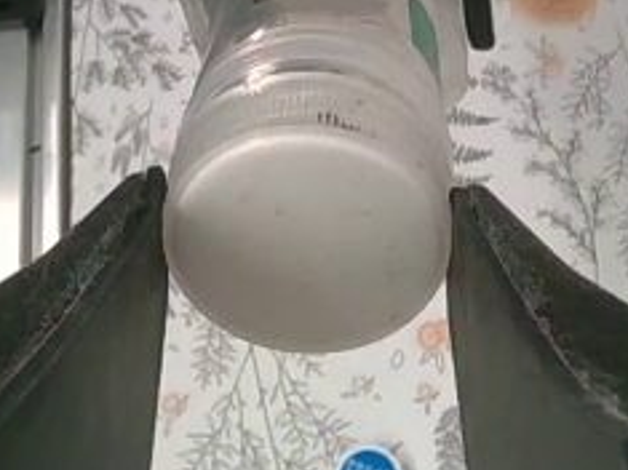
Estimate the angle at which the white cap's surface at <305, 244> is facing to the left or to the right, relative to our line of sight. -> 1° to the left
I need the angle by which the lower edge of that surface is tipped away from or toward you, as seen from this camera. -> 36° away from me
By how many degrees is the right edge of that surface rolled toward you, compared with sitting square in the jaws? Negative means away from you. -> -1
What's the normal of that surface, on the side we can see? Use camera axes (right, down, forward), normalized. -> (0.00, 0.58, -0.81)
